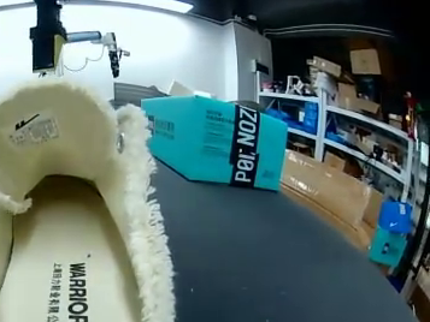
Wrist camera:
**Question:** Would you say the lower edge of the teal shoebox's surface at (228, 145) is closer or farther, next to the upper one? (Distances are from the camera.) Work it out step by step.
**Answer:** Normal (right, down, forward): x=0.49, y=0.25, z=-0.84
Result: farther

